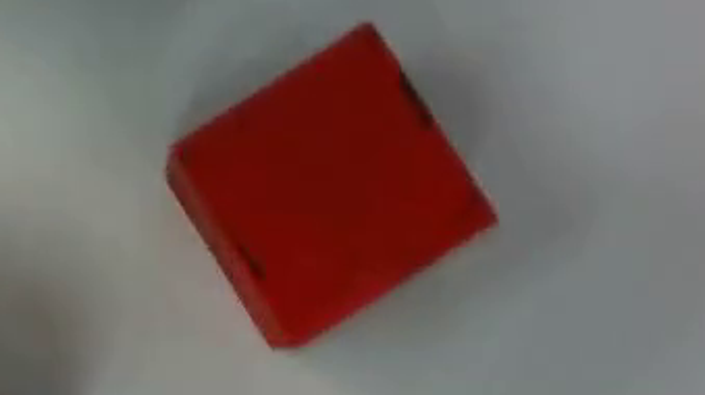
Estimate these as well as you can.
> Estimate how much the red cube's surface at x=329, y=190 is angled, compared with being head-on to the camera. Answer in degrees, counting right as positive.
7
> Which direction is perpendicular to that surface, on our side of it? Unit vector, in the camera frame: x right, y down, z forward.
[0.14, -0.14, -0.98]
